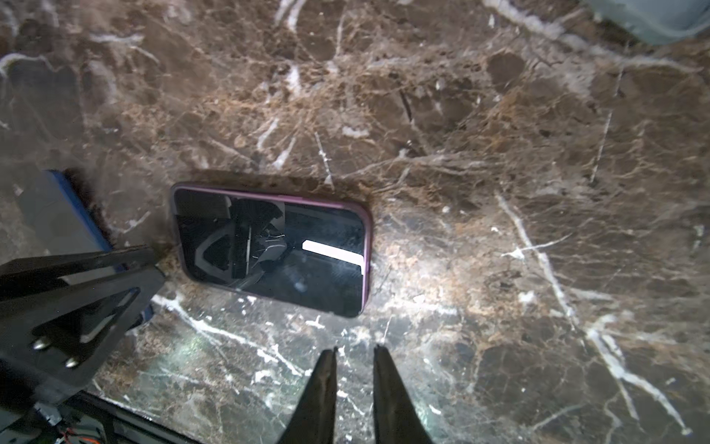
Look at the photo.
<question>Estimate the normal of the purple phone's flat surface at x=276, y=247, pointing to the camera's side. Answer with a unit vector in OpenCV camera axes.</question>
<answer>x=-0.23, y=0.30, z=-0.93</answer>
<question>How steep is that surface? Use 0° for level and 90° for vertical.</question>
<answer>2 degrees.</answer>
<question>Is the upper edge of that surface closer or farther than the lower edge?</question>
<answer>Closer.</answer>
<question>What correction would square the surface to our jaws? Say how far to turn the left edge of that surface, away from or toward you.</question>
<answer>Turn it 14 degrees toward me.</answer>
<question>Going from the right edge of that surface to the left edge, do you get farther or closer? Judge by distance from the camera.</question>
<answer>Farther.</answer>
